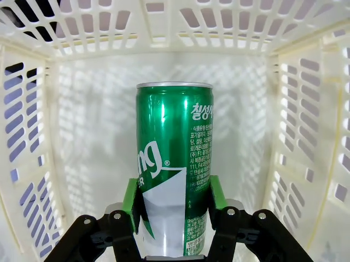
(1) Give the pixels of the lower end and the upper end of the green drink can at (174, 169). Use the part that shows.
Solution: (176, 256) and (172, 81)
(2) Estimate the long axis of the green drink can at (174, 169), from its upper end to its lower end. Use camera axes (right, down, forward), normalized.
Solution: (0.02, 0.99, 0.14)
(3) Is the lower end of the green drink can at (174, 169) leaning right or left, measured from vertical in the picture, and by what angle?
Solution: 1° right
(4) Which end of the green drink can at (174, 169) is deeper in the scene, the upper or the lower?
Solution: lower
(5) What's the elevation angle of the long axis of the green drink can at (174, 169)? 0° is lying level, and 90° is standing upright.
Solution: 1°
